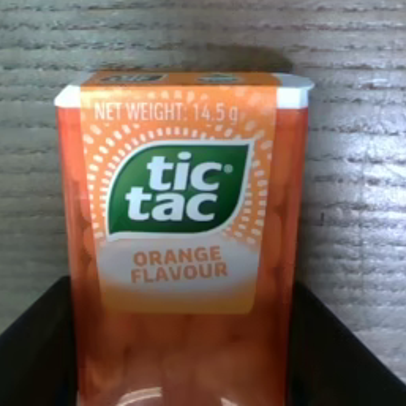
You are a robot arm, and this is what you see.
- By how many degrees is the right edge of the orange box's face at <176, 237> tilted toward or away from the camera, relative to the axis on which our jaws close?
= 2° away
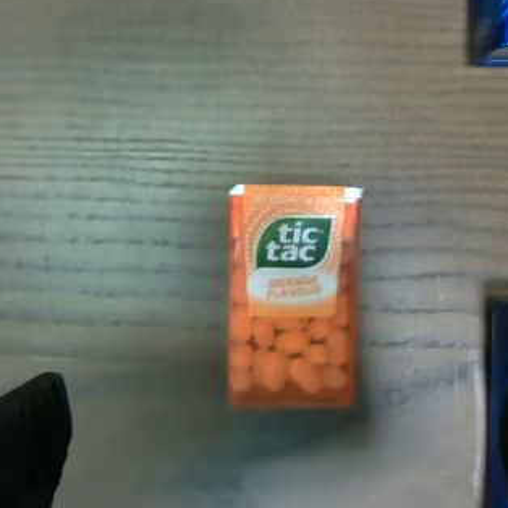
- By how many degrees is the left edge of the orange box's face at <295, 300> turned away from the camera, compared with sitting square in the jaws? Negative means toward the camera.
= -10
